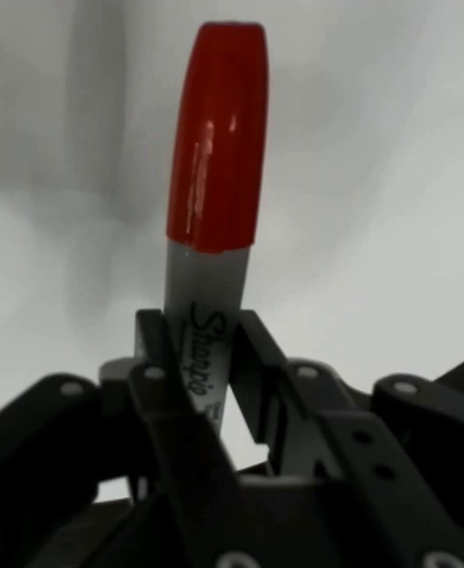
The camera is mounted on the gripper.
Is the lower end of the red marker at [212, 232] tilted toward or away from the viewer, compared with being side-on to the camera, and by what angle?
away from the viewer by 18 degrees
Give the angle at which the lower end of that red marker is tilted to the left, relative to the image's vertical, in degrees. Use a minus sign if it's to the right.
6
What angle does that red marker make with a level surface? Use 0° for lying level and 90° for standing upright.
13 degrees
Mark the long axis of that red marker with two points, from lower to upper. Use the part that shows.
[193, 426] and [233, 23]
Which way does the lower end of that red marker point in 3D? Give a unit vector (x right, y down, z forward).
(-0.10, 0.93, 0.35)
